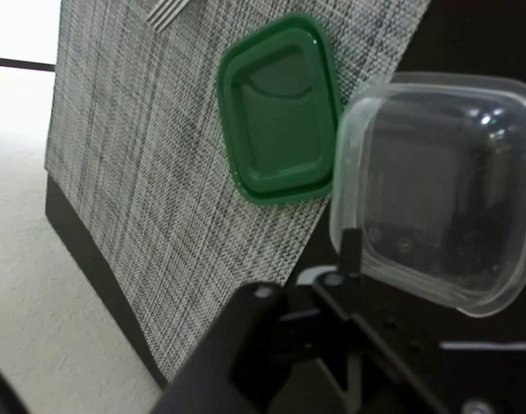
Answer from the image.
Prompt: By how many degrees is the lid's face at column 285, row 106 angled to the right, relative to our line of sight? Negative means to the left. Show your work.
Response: Normal (right, down, forward): (-0.77, 0.16, -0.62)
Result: -47

